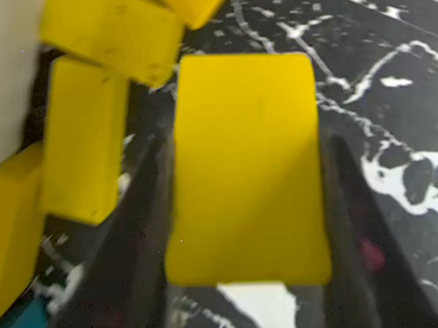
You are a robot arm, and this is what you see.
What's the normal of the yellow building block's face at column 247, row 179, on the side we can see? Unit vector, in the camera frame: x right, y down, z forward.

x=-0.13, y=0.07, z=-0.99

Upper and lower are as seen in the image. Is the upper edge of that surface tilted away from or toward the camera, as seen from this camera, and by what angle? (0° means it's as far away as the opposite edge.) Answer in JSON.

{"direction": "toward", "degrees": 5}

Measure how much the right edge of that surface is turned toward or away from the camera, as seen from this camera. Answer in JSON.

{"direction": "toward", "degrees": 5}

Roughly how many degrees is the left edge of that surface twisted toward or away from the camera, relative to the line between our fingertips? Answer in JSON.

{"direction": "away", "degrees": 4}

